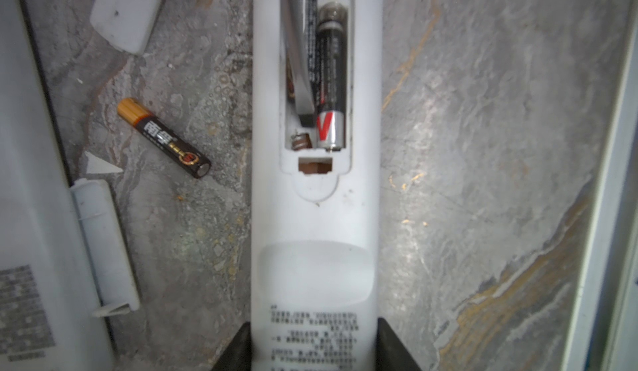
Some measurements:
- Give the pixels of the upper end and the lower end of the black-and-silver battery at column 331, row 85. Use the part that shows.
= column 332, row 2 and column 331, row 150
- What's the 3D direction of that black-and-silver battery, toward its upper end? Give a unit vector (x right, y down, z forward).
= [0.01, -1.00, 0.07]
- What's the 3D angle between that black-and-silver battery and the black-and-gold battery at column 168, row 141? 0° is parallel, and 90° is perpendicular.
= 53°
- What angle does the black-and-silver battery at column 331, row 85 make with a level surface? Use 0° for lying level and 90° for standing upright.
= 4°
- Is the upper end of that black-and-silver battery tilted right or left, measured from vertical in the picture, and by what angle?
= 1° right
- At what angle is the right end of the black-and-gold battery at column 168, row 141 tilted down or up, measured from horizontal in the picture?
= 39° down
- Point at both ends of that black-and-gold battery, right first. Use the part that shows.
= column 206, row 173 and column 119, row 102
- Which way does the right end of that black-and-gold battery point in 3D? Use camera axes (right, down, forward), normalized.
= [0.79, 0.61, -0.03]
